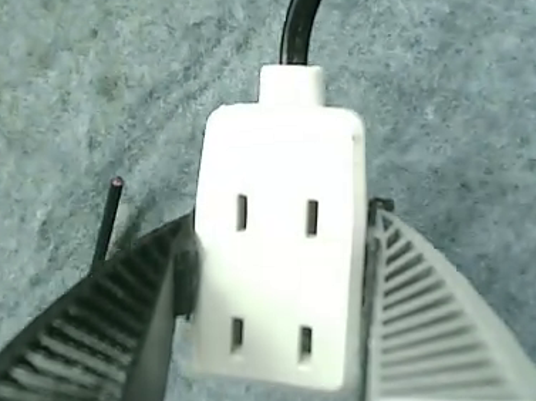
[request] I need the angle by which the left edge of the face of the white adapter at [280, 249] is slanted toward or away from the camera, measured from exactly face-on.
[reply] 10° away
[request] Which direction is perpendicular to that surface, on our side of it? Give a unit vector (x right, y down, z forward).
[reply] x=-0.19, y=-0.02, z=-0.98
